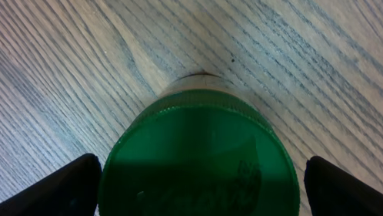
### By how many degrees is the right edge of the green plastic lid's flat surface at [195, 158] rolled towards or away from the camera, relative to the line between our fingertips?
2° away from the camera

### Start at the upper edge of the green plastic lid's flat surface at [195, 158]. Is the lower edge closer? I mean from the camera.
no

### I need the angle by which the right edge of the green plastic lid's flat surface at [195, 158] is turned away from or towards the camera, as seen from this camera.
0°

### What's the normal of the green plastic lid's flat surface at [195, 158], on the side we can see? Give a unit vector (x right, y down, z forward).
[-0.02, 0.18, -0.98]

